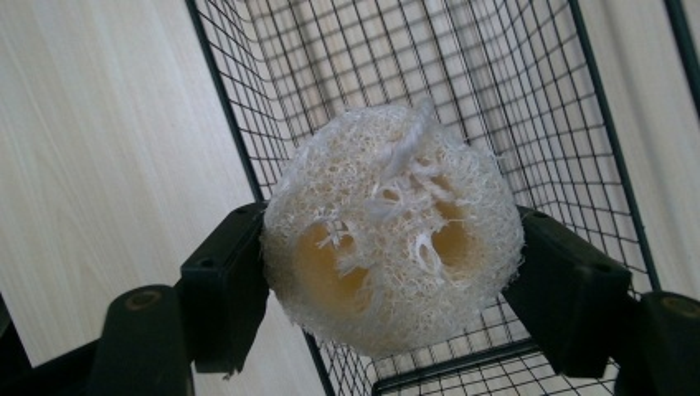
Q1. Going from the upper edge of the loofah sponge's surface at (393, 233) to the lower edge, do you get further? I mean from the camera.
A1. yes

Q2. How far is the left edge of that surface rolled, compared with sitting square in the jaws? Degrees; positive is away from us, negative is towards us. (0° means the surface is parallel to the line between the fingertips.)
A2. 4

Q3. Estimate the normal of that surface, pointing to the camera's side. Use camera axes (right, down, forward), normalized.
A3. [-0.06, 0.26, -0.96]

